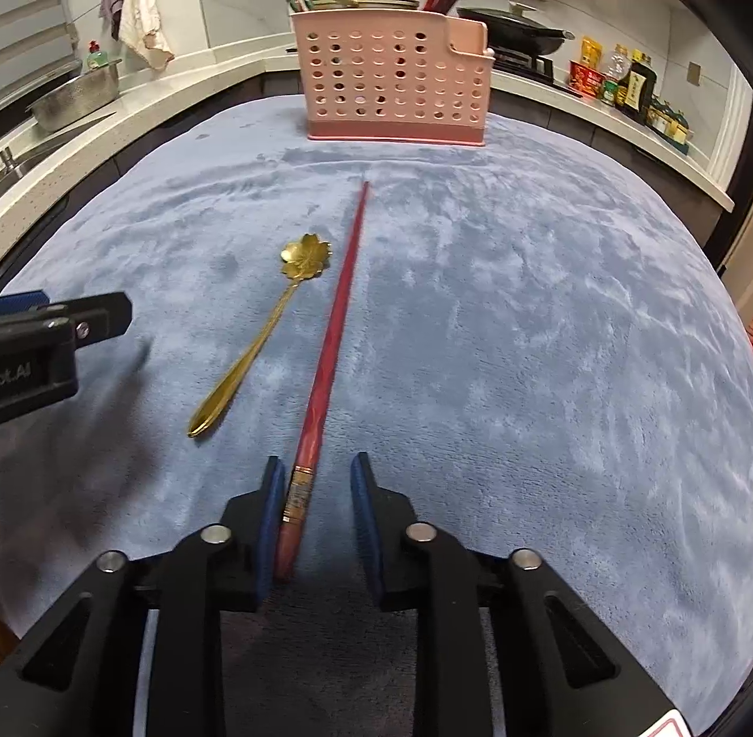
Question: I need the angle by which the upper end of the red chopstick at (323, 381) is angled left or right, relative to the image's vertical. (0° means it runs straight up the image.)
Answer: right by 12 degrees

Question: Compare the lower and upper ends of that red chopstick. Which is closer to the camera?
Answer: the lower end

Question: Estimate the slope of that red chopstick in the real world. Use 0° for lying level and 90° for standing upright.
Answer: 0 degrees

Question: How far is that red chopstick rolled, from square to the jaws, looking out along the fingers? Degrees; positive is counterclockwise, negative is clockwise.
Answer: -15

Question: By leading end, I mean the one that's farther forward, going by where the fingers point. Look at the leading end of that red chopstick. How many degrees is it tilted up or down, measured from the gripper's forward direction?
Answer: up by 45 degrees

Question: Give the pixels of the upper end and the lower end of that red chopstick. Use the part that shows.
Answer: (366, 181) and (280, 580)

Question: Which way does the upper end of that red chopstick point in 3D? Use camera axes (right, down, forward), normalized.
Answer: x=0.11, y=-0.83, z=0.55

